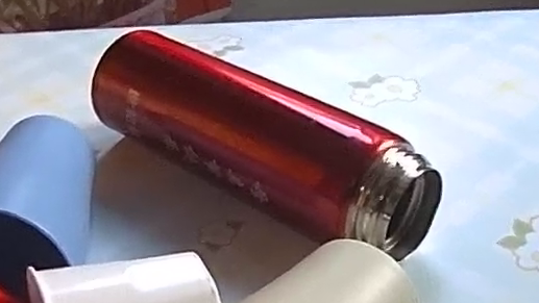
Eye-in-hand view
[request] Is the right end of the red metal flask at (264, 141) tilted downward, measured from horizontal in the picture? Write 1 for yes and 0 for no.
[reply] 1
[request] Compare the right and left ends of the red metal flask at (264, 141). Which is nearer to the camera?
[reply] Right.
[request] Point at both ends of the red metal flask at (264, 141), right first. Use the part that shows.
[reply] (430, 223) and (99, 60)
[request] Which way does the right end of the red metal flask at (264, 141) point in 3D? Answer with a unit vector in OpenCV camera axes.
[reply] x=0.73, y=0.37, z=-0.58
